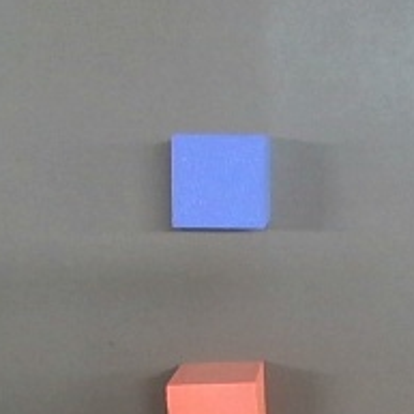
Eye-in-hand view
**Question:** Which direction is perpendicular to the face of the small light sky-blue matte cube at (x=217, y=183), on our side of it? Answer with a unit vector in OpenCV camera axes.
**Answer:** x=-0.17, y=0.09, z=-0.98

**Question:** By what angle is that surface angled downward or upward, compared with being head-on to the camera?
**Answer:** 4° down

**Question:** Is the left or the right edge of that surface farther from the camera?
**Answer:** left

